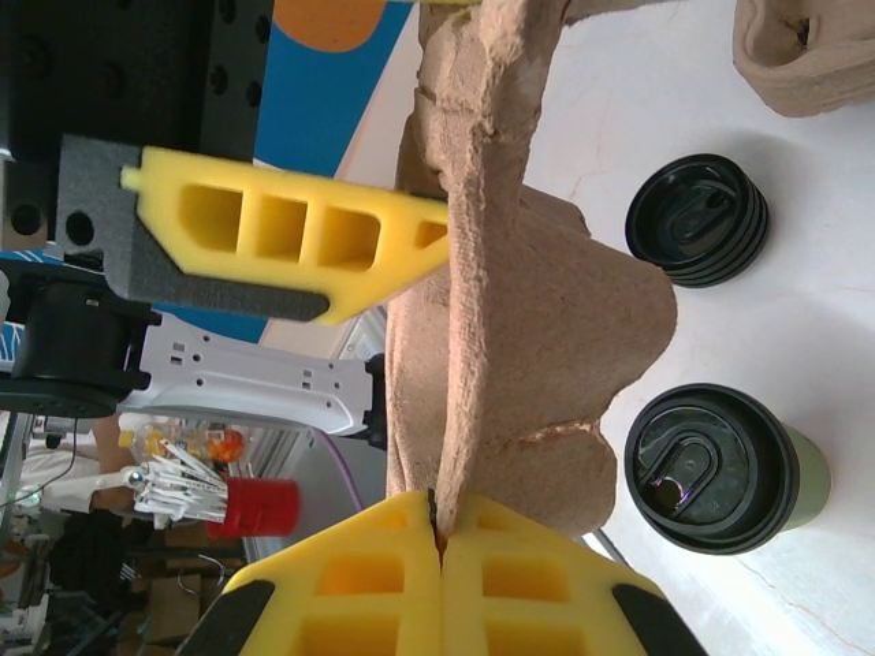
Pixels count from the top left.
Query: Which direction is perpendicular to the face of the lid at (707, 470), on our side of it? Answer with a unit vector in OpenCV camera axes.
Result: (-0.79, -0.18, -0.59)
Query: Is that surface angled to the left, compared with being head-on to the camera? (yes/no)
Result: yes
